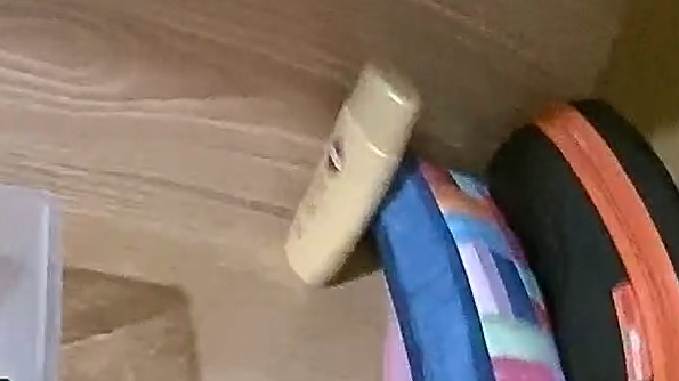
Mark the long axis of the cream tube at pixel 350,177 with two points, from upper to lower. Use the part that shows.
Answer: 394,72 and 299,280
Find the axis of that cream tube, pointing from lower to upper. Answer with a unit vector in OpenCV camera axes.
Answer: (0.41, -0.77, -0.48)
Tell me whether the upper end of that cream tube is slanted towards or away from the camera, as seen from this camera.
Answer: Towards.
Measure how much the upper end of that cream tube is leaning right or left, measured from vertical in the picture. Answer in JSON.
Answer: {"direction": "right", "degrees": 25}
